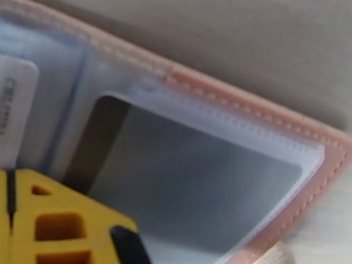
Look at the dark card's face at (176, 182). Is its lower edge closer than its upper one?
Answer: No
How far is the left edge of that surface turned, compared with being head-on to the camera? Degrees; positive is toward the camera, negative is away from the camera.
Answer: -5
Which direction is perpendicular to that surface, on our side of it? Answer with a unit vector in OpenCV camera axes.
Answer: [-0.05, 0.58, -0.82]
